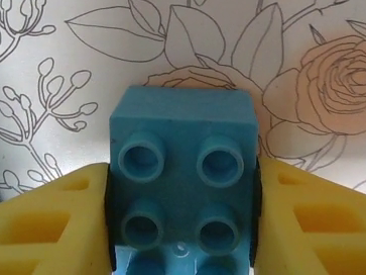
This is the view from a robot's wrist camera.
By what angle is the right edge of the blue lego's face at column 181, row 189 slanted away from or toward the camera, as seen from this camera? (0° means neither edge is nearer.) toward the camera by 4 deg
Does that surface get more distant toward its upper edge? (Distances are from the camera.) nope
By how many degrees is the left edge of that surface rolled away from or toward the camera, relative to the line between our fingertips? away from the camera by 5 deg
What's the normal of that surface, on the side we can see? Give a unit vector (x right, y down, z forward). (-0.06, 0.42, -0.90)
